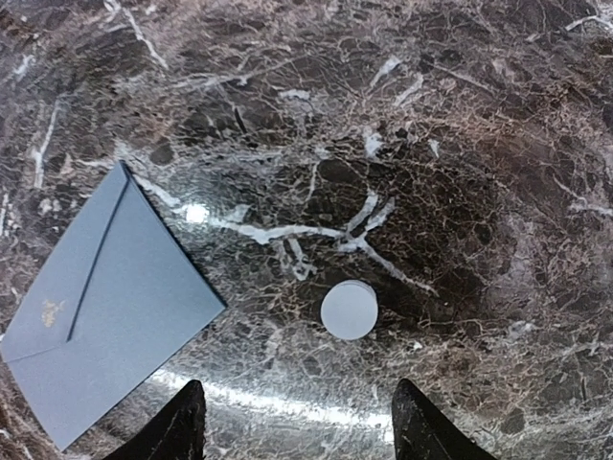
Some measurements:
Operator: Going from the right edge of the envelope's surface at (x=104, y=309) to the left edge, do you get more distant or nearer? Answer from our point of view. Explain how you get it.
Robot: Normal (right, down, forward): [-0.15, -0.05, -0.99]
Result: more distant
